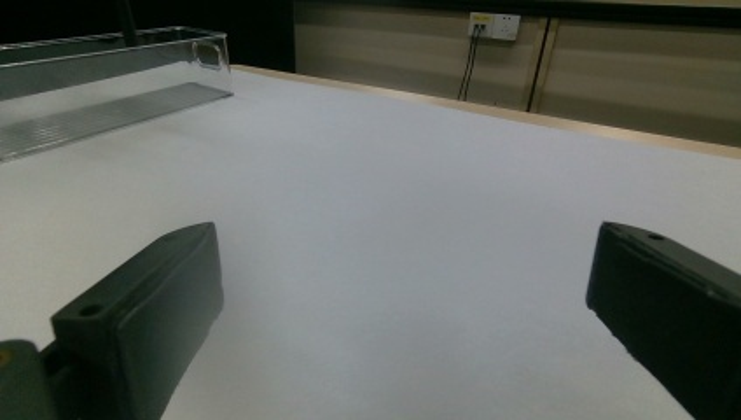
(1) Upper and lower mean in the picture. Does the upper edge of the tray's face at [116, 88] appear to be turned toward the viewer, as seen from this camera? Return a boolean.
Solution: true
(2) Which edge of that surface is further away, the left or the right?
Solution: the right edge
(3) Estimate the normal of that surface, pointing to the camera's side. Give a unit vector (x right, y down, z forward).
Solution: [0.82, 0.37, -0.44]
